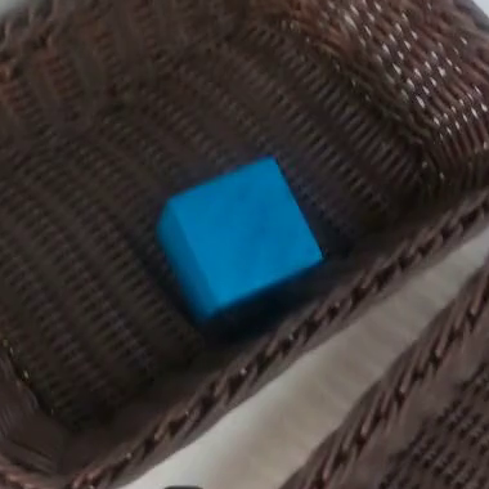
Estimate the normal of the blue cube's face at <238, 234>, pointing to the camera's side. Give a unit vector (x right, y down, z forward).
[0.19, -0.29, -0.94]
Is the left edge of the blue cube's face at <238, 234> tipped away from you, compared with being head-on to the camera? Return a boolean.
False
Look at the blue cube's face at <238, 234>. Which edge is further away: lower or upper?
The upper edge.
